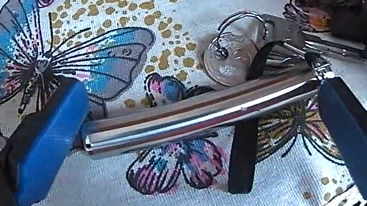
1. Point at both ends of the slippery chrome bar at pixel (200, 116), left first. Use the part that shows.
(82, 143) and (315, 76)
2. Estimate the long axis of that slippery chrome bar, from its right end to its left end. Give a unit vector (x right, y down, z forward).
(-0.96, 0.27, -0.06)
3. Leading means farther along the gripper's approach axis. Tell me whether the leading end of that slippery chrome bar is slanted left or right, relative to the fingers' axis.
Right.
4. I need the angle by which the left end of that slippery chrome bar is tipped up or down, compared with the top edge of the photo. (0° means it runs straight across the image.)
16 deg down.
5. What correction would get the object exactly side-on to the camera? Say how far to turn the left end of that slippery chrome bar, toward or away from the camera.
Turn it 7 deg away from the camera.
